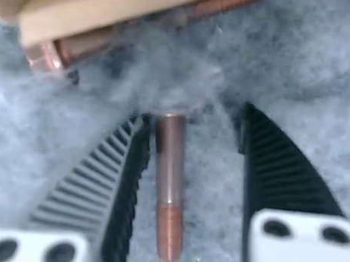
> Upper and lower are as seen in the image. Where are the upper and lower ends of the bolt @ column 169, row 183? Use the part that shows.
column 169, row 113 and column 169, row 261
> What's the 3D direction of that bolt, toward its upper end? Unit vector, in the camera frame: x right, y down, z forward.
x=0.00, y=-0.92, z=-0.39
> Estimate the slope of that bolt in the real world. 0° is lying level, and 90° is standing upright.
1°.
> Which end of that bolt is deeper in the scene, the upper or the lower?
The lower end.
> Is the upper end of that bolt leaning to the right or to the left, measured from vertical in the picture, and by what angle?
0°.
